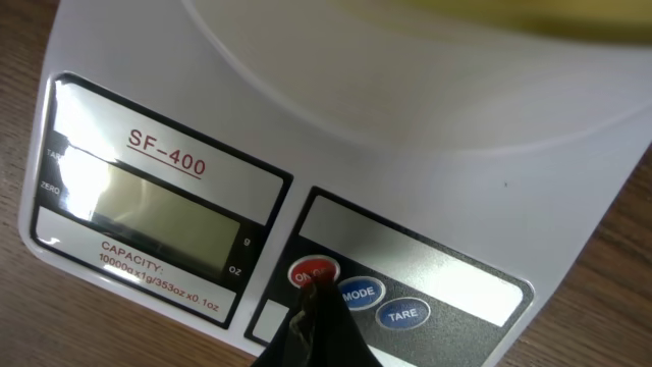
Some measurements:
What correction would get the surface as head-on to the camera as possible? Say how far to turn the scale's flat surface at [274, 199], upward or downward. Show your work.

Normal (right, down, forward): x=-0.09, y=0.25, z=-0.96
Result: Turn it up by 18°.

